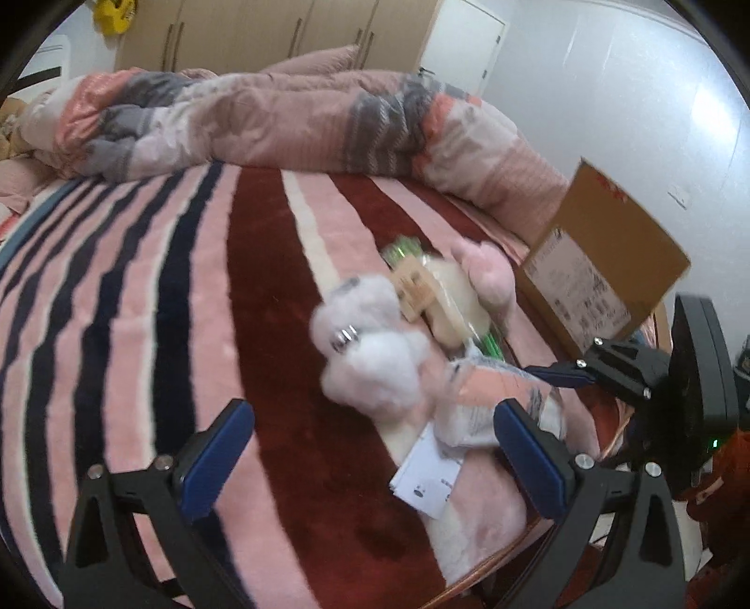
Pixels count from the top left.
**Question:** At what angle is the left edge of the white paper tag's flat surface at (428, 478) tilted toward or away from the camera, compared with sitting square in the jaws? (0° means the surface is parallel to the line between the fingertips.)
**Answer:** toward the camera by 16°

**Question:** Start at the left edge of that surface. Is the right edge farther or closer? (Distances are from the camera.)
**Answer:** farther

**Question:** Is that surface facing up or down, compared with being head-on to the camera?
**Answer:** up

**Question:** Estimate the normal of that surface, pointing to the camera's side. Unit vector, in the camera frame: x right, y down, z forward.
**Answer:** (0.30, -0.71, -0.64)

